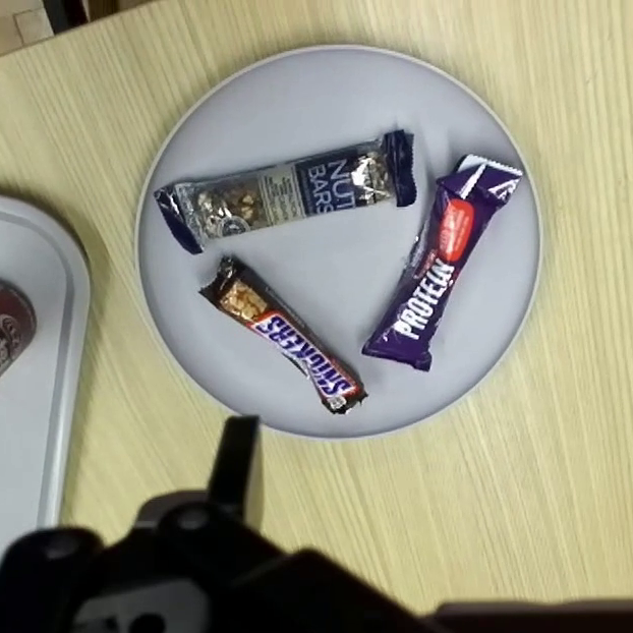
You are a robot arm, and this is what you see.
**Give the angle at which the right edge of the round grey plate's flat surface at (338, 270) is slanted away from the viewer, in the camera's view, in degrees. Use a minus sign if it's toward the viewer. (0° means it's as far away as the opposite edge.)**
2

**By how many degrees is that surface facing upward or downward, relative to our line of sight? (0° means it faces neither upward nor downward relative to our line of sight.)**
18° downward

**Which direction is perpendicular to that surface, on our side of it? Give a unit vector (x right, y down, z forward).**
[0.00, 0.36, -0.93]

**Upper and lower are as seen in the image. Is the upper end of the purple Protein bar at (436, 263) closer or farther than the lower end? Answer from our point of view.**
Closer

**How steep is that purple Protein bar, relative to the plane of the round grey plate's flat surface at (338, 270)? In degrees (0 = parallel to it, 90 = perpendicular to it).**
1°

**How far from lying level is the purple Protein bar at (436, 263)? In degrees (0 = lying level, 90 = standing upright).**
1°

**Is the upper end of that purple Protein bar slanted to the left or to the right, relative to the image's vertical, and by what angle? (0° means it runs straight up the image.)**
26° to the right

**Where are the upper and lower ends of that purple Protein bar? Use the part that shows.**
(488, 155) and (388, 365)

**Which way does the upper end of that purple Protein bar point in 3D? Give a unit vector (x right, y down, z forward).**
[0.36, -0.86, -0.36]

